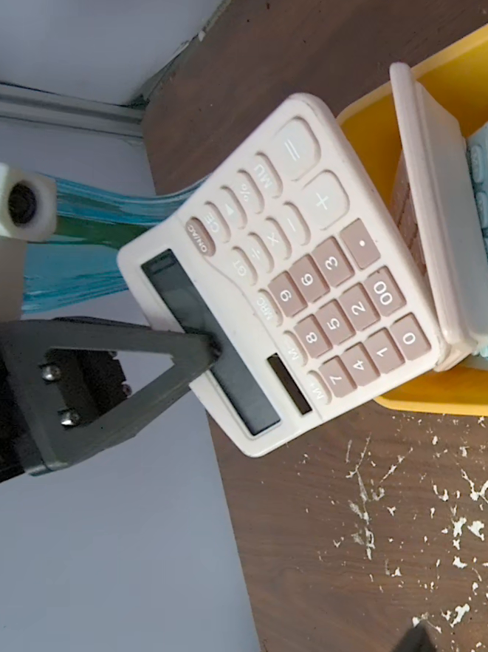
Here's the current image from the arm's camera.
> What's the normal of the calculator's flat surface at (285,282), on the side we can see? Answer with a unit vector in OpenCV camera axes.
x=-0.65, y=0.26, z=-0.71
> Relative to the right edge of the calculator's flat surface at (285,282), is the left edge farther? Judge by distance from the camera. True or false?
True
